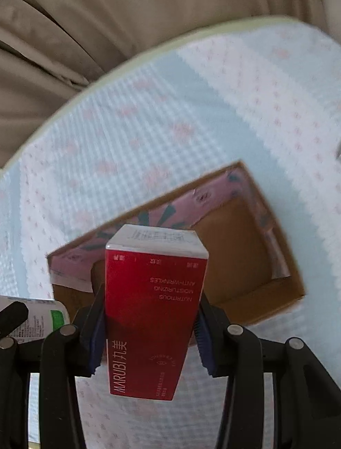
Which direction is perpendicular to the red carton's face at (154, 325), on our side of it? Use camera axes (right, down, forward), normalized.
(0.03, 0.14, -0.99)
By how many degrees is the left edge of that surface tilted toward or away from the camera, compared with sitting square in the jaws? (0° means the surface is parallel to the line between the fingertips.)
5 degrees away from the camera
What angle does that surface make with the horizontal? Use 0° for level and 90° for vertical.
28 degrees
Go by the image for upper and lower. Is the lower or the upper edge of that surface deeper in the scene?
the lower edge
